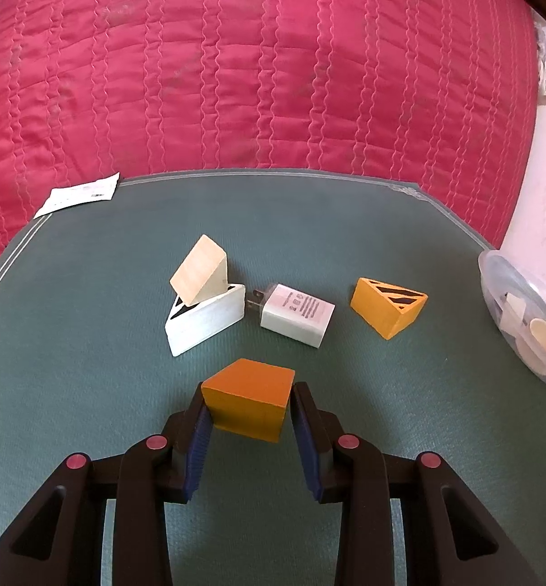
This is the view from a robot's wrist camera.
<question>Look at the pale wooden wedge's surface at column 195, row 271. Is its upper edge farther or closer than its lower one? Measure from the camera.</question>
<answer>farther</answer>
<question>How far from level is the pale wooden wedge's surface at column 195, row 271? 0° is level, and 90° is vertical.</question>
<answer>44°</answer>
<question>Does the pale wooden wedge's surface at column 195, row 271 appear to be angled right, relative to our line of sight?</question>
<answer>nope</answer>
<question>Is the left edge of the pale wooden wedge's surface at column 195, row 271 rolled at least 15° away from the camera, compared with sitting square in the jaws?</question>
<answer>yep</answer>
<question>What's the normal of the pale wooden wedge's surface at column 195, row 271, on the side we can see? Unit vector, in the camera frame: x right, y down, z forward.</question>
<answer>x=-0.43, y=-0.26, z=-0.86</answer>
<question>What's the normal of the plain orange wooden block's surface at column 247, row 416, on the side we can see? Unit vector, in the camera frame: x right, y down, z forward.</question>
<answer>x=-0.15, y=0.43, z=-0.89</answer>
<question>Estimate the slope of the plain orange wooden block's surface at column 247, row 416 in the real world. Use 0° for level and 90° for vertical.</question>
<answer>76°</answer>
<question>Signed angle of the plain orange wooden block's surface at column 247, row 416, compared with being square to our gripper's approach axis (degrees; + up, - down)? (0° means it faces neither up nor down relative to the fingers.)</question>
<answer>-16</answer>
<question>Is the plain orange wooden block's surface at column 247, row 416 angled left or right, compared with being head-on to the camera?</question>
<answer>left</answer>
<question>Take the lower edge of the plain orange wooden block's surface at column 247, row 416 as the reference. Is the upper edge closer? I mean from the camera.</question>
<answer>yep</answer>
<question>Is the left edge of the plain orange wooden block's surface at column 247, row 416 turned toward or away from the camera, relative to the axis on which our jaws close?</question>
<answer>away from the camera</answer>
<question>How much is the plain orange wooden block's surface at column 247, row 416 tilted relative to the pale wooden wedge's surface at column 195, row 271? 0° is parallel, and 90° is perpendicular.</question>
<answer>44°</answer>
